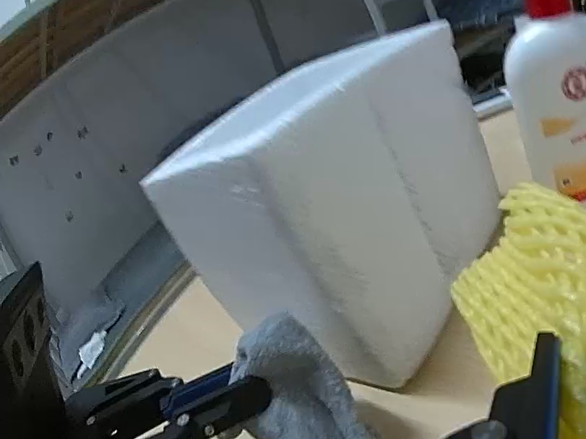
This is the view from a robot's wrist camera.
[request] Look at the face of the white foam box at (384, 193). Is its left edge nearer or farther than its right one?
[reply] Nearer
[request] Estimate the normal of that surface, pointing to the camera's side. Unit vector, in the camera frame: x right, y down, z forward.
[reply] [0.59, -0.01, -0.81]
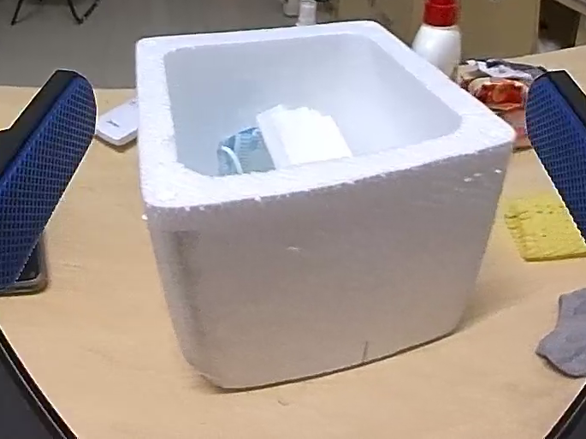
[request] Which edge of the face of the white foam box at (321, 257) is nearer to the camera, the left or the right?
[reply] Left
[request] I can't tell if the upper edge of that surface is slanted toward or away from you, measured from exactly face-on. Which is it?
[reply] Toward
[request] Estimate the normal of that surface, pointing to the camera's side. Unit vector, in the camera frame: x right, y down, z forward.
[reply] [0.28, 0.65, -0.71]
